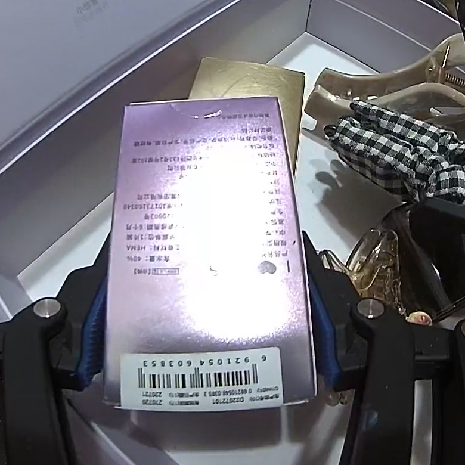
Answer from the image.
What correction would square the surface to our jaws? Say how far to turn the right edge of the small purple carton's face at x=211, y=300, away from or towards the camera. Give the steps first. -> Normal (right, down, forward): x=0.01, y=-0.34, z=-0.94
Line between the fingertips: x=1.00, y=-0.01, z=0.09
Result: turn it away from the camera by 4 degrees
